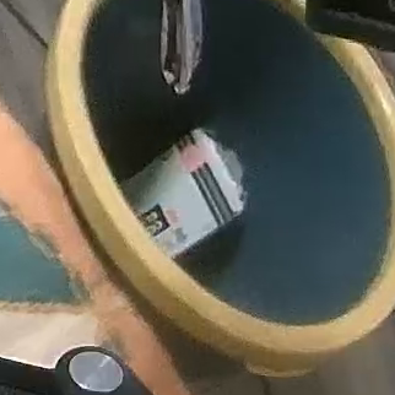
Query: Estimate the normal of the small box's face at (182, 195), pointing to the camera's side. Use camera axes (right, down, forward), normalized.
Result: (-0.19, 0.02, -0.98)
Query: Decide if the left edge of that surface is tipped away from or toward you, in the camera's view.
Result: Away.
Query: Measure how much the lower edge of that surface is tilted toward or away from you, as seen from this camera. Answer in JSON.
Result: {"direction": "away", "degrees": 1}
